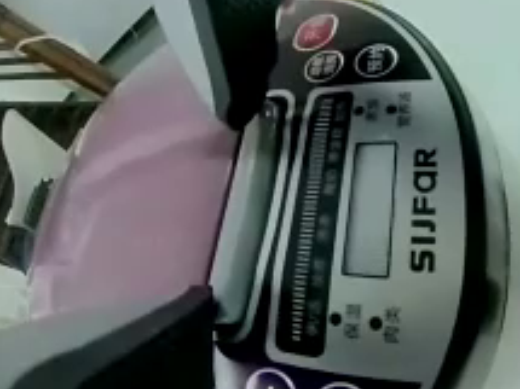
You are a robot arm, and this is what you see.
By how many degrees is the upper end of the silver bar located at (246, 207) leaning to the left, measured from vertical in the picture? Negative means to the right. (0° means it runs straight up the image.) -12
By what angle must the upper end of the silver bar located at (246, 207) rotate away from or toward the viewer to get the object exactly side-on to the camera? turn it 14 deg toward the viewer
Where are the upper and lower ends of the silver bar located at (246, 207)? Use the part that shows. (271, 100) and (225, 323)
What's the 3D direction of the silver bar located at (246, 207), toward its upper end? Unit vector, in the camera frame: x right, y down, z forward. [0.19, -0.95, 0.26]
